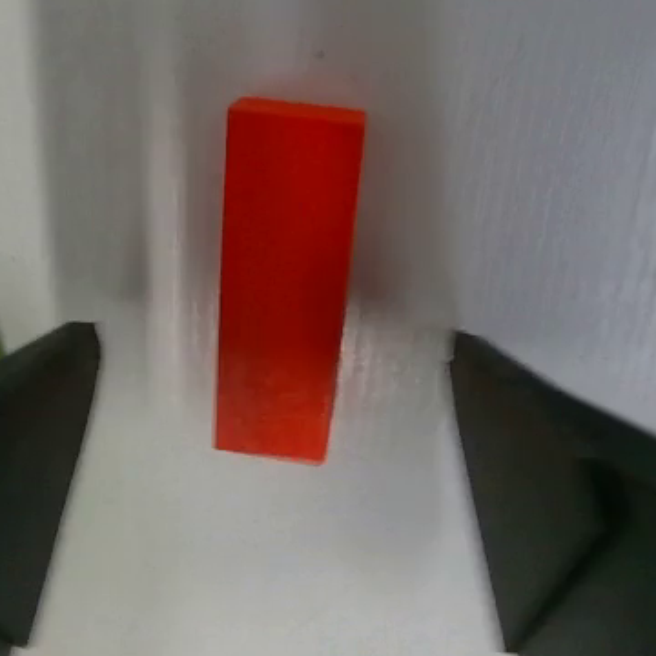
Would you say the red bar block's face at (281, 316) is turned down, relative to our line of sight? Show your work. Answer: Normal (right, down, forward): [-0.08, 0.50, -0.86]
Result: Yes
